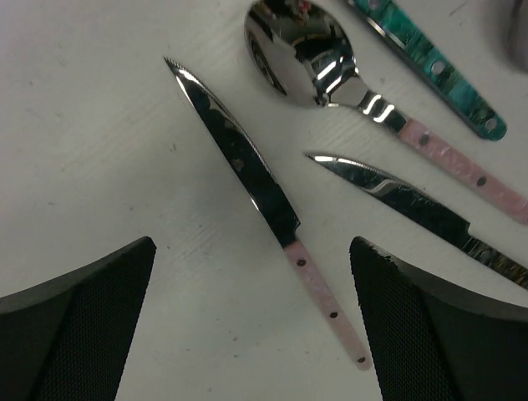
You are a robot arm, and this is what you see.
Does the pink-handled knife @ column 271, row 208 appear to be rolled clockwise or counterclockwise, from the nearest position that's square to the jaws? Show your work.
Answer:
Ends: upper column 177, row 51; lower column 368, row 368
Axis, lower to upper (right, down, forward): [-0.49, -0.82, -0.30]
Fingers: [0.00, -0.74, 0.67]
Result: Counterclockwise.
